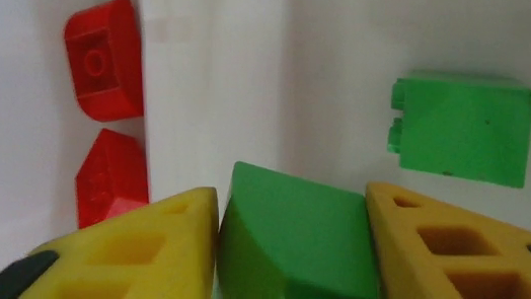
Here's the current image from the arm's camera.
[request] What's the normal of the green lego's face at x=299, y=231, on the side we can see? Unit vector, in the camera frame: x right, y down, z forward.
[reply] [0.10, -0.84, -0.53]
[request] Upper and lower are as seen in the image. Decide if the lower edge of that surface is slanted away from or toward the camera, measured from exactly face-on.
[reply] toward
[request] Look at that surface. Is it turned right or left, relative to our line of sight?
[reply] right
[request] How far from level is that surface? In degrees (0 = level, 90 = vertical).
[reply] 77 degrees
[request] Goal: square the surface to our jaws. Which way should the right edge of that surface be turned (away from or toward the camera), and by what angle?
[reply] turn it toward the camera by 8 degrees
